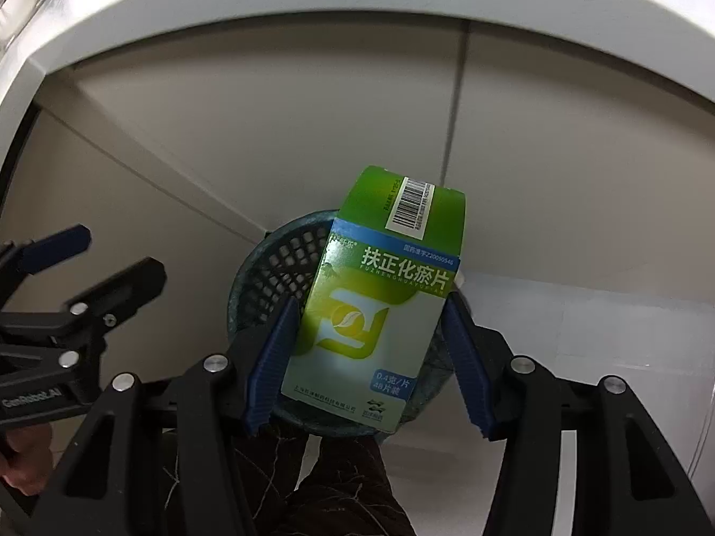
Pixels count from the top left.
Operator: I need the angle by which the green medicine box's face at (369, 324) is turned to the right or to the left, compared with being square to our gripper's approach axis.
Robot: 4 degrees left
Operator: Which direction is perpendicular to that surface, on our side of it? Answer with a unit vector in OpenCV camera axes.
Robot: (-0.10, 0.02, -0.99)
